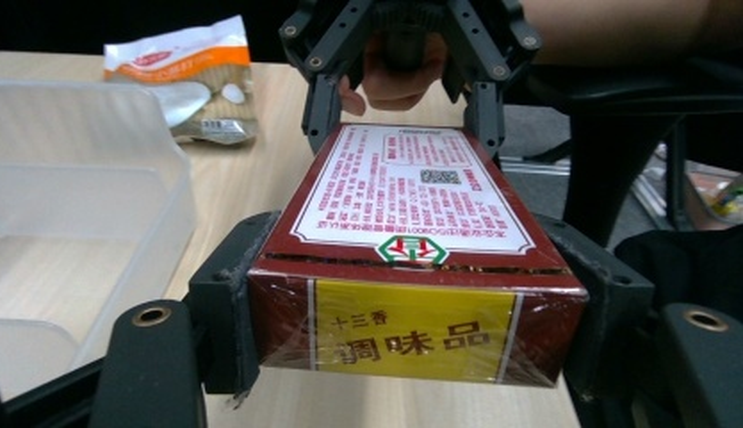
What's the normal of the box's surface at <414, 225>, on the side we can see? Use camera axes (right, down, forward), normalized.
x=0.03, y=-0.87, z=-0.50
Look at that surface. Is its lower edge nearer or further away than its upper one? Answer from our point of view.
nearer
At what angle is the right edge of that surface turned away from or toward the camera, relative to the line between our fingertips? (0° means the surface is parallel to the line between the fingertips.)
1 degree away
